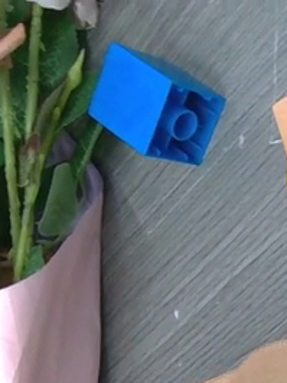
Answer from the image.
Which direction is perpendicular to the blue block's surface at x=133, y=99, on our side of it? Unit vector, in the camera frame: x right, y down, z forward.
(-0.72, -0.05, -0.70)
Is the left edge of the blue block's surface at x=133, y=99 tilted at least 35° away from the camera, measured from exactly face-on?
yes
